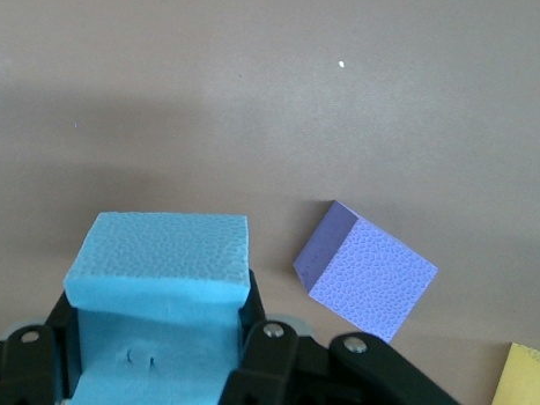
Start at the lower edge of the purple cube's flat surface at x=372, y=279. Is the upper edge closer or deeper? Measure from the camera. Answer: closer
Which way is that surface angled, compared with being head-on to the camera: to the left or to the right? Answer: right
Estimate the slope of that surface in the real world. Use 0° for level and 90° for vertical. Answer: 2°
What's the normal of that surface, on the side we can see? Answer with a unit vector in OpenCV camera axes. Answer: [0.09, 0.18, -0.98]
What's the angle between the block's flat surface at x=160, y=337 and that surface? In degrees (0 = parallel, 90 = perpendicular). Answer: 4°
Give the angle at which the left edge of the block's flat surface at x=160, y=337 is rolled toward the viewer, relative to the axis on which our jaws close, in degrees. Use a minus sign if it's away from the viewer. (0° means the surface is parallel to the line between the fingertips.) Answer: -1
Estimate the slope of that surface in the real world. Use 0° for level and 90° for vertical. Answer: 3°
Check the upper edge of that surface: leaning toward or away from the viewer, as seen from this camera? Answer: toward
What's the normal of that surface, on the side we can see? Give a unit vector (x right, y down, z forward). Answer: [0.16, 0.21, -0.96]
